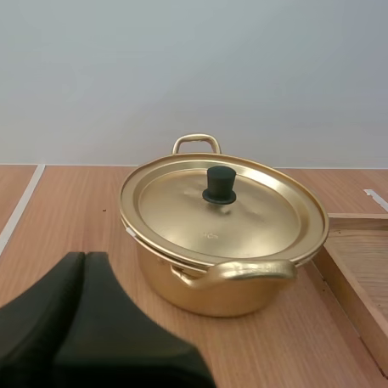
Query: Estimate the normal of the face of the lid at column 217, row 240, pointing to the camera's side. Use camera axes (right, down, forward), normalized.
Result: (0.08, -0.85, -0.52)
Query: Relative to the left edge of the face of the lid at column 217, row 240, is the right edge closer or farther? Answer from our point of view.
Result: farther
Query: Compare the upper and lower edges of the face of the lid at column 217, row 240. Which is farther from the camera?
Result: upper
